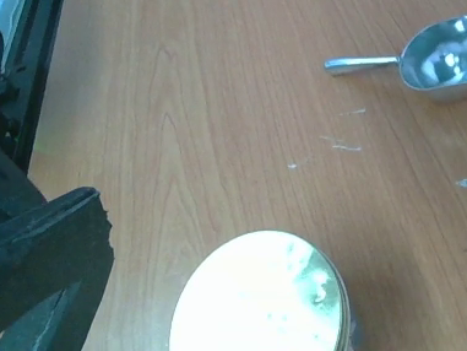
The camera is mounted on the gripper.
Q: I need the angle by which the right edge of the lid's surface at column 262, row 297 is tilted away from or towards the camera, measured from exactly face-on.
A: Towards by 20 degrees
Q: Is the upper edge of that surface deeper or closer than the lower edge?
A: Deeper
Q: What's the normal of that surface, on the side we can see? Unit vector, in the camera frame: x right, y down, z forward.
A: [-0.37, -0.48, -0.80]
